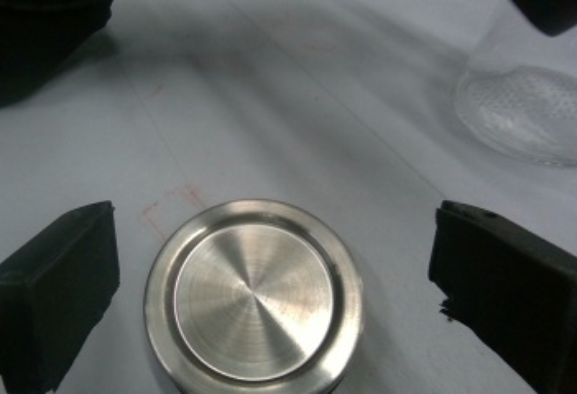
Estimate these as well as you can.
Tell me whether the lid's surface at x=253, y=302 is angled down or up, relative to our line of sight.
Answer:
up
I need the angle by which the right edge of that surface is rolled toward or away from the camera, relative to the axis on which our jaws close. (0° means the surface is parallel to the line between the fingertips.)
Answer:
toward by 5°
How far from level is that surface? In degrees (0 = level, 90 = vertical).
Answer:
1°
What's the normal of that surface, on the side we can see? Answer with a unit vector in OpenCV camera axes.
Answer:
[0.04, -0.55, -0.83]
